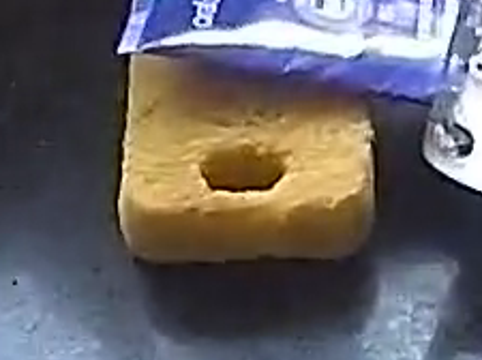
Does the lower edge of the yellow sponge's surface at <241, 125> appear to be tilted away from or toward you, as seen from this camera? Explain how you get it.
Normal (right, down, forward): x=-0.15, y=-0.53, z=-0.84
Result: toward
